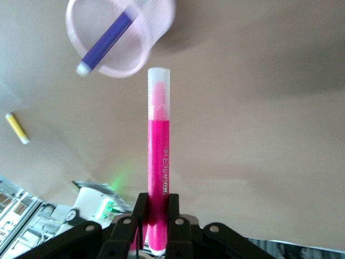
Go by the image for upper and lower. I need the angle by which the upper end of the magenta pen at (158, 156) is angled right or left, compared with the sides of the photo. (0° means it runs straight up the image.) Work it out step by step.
Ends: upper (159, 67); lower (158, 255)
Result: 0°
